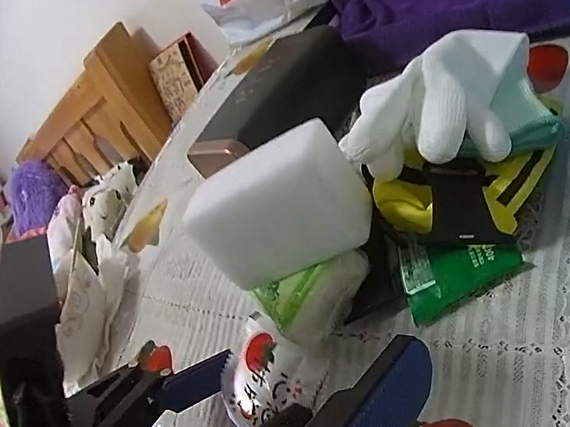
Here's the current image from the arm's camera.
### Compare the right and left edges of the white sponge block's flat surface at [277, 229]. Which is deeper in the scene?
The left edge

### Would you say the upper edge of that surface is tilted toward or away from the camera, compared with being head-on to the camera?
Toward the camera

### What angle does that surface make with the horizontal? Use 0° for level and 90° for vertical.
81°

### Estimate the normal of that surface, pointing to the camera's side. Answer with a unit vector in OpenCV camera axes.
[-0.25, 0.65, -0.71]

